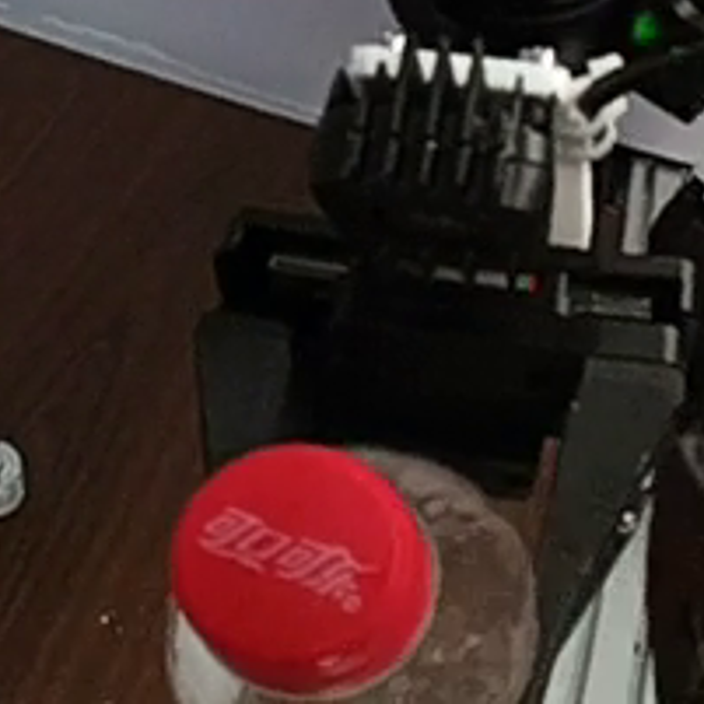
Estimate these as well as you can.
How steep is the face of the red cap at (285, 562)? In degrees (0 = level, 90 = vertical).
28 degrees.

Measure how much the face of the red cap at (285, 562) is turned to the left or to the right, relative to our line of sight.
8 degrees left.

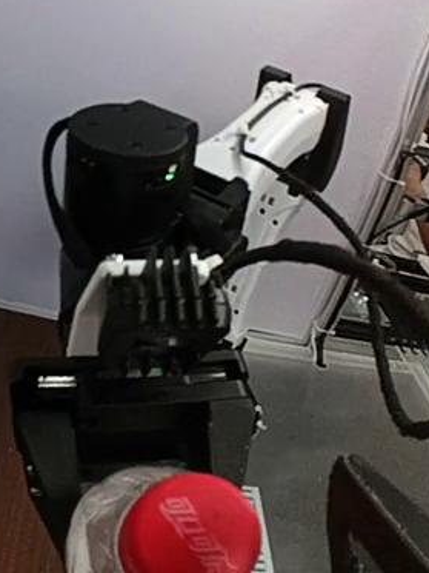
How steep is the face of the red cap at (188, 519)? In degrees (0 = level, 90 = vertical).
27 degrees.

